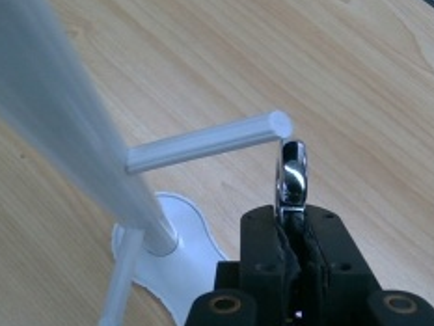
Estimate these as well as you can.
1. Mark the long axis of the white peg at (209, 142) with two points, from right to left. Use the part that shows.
(291, 122) and (125, 162)
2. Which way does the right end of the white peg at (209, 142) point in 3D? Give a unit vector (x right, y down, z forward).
x=0.83, y=-0.17, z=-0.54
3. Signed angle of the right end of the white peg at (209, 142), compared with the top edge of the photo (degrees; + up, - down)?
13
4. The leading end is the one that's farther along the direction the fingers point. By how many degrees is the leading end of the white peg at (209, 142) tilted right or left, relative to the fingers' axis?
left by 64°
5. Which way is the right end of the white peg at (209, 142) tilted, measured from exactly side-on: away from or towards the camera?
towards the camera
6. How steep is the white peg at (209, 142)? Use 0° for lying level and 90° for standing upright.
32°
